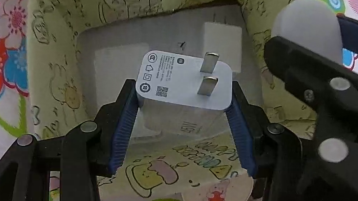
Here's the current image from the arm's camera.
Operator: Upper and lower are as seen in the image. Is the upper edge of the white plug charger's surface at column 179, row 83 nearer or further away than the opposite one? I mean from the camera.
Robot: further away
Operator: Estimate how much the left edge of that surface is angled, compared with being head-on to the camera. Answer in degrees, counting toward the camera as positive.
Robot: 4
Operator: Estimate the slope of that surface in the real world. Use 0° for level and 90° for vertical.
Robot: 20°
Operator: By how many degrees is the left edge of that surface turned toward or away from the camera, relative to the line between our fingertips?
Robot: toward the camera by 3°
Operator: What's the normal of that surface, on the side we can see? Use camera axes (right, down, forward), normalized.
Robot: [0.06, -0.36, -0.93]
